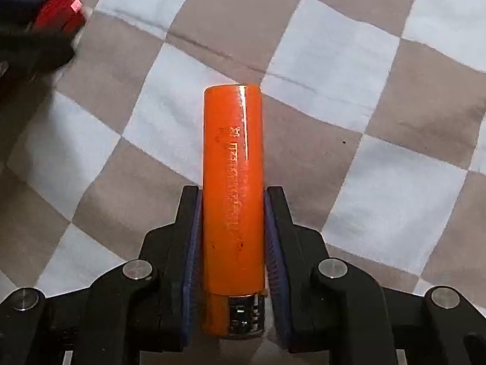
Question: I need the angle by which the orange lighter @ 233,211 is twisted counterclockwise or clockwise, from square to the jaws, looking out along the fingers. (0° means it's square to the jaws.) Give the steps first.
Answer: Ends: upper 231,85; lower 236,336
Axis, lower to upper (right, down, forward): x=-0.03, y=-1.00, z=0.03
Fingers: x=-0.03, y=-0.45, z=0.89
Result: Counterclockwise by 2°.

